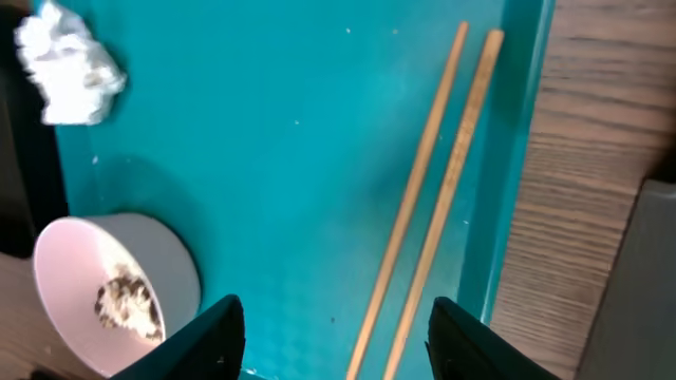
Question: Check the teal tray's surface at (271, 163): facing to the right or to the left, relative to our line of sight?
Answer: Left

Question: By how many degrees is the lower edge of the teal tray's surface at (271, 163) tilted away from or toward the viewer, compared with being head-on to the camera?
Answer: 12° away

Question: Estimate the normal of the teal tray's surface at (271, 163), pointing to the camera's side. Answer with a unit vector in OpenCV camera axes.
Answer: (-0.34, 0.25, -0.91)

